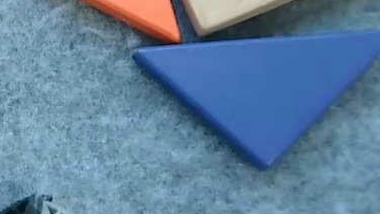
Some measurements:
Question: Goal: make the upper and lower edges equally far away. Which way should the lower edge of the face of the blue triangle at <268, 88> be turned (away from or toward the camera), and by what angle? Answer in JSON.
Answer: {"turn": "away", "degrees": 10}

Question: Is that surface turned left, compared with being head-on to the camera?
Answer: no

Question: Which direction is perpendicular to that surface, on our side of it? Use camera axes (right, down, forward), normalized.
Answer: [0.10, -0.14, -0.99]

